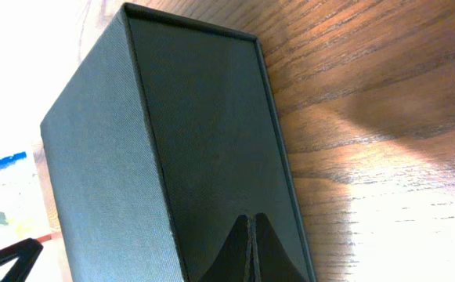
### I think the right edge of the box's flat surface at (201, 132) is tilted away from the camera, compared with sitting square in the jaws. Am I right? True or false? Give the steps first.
Normal (right, down, forward): [0.62, -0.19, -0.76]
Line between the fingertips: [1.00, 0.01, -0.09]
Result: True.

